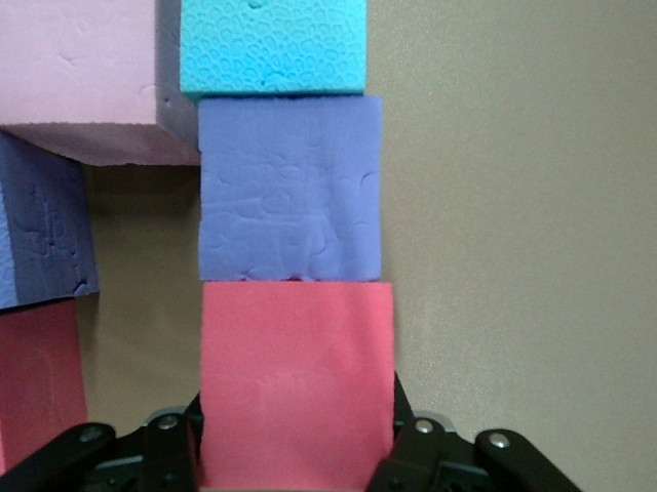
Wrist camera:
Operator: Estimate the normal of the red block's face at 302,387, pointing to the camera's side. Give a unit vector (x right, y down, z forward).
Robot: x=0.02, y=-0.10, z=-0.99
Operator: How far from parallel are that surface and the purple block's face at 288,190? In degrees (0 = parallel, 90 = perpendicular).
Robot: 6 degrees.
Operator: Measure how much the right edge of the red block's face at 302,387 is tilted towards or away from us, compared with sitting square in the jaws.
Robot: Away by 2 degrees.
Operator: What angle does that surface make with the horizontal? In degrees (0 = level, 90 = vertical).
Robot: 6 degrees.
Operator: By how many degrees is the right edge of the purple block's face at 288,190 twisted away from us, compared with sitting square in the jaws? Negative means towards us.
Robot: -1
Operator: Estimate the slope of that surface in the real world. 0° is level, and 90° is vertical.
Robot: 0 degrees.
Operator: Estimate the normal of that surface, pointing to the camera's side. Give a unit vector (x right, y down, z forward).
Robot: x=-0.03, y=-0.01, z=-1.00
